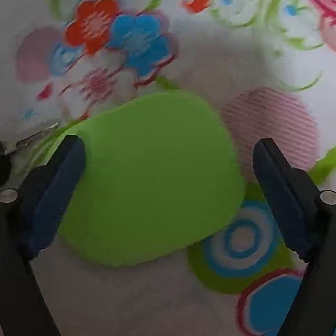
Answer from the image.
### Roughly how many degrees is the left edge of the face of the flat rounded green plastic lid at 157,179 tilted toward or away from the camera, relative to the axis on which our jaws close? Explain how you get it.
Normal (right, down, forward): [-0.01, -0.02, -1.00]
Line between the fingertips: [1.00, 0.00, 0.00]
Result: 0 degrees

